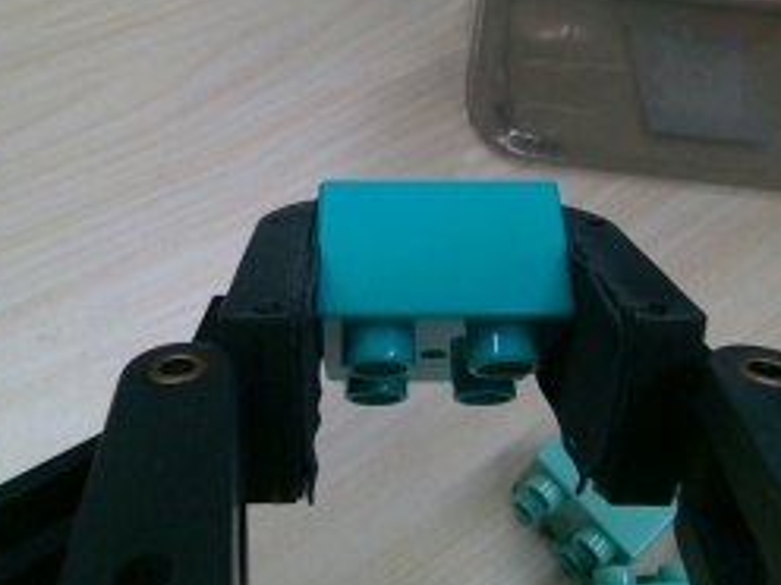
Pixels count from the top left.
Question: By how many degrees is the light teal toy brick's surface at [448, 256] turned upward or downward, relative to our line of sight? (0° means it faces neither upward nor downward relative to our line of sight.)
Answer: 26° upward

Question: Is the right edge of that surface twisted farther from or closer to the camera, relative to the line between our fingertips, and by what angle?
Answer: 0°

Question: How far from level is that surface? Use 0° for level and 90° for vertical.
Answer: 7°

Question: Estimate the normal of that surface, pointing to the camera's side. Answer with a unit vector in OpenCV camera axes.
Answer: [0.03, -0.39, -0.92]

